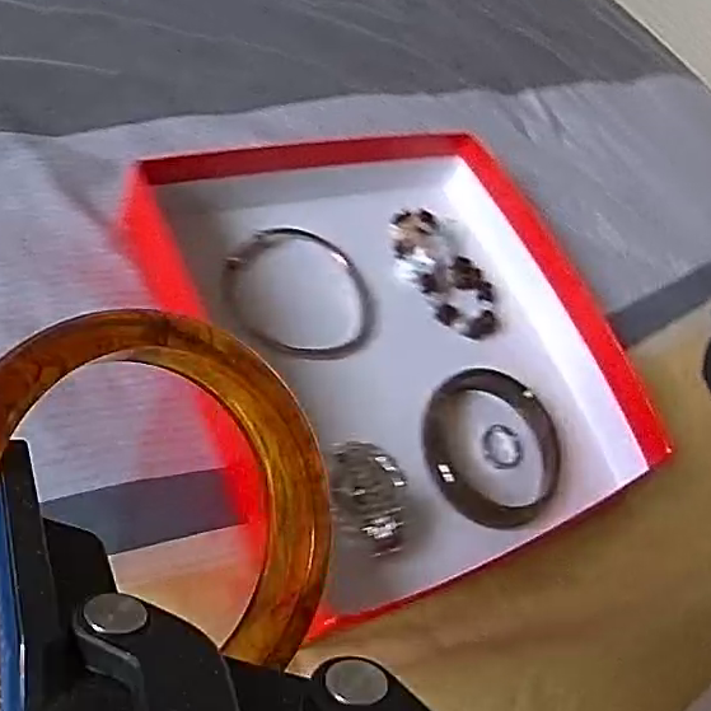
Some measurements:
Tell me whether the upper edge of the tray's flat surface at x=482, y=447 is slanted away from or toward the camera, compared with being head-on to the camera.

away from the camera

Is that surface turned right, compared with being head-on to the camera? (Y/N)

Y

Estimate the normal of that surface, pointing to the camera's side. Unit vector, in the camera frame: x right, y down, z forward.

[0.41, -0.55, -0.73]

